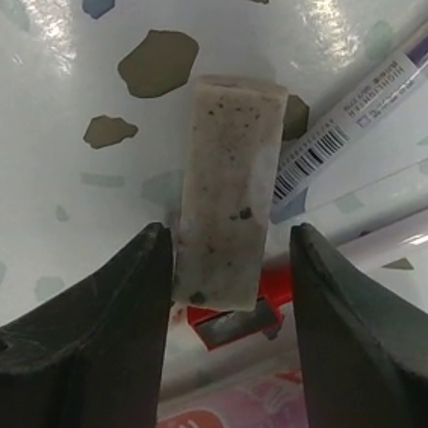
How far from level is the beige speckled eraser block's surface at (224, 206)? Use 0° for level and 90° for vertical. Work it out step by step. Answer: Normal (right, down, forward): (-0.06, 0.36, -0.93)
Up: (0.07, 0.60, -0.79)
Result: 18°
